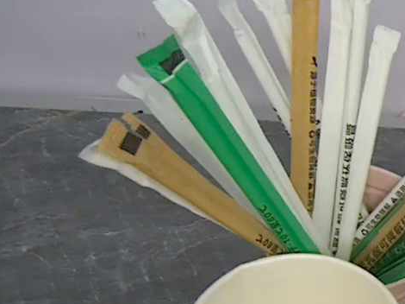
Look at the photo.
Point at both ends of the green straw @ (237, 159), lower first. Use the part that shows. (306, 257) and (155, 43)
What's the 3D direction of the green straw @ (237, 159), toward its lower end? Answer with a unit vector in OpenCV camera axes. (0.47, 0.71, 0.53)
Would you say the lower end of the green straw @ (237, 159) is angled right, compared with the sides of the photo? yes
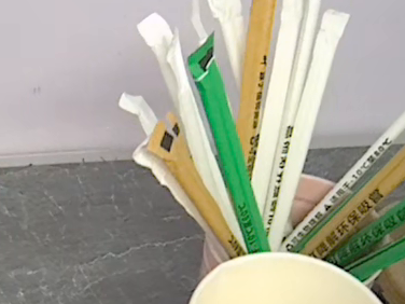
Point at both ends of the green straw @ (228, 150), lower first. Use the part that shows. (259, 253) and (196, 42)
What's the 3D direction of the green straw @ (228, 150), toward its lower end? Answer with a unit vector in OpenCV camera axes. (0.29, 0.75, 0.59)
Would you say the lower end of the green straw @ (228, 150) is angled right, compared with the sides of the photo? yes
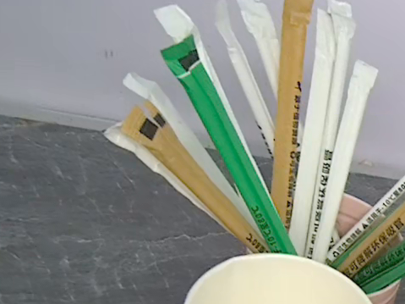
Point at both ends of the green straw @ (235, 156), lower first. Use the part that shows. (285, 254) and (175, 39)
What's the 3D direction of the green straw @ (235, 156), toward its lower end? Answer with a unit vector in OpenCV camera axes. (0.36, 0.79, 0.50)
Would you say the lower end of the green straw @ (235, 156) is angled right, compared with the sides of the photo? yes
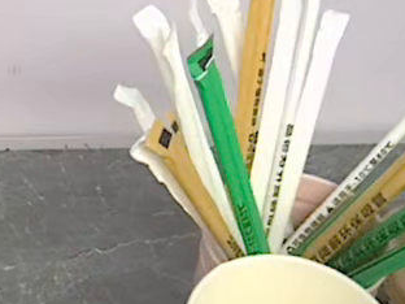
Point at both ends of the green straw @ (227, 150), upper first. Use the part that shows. (195, 43) and (258, 255)
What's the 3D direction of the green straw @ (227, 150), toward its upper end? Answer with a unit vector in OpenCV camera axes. (-0.27, -0.75, -0.60)
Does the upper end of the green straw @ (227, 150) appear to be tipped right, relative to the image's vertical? no
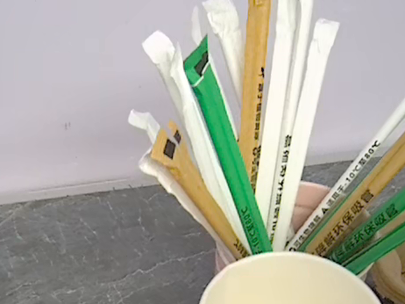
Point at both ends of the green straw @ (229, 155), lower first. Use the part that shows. (263, 252) and (190, 46)
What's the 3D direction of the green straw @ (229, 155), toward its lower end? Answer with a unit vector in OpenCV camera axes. (0.37, 0.76, 0.53)
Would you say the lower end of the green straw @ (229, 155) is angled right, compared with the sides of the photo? yes
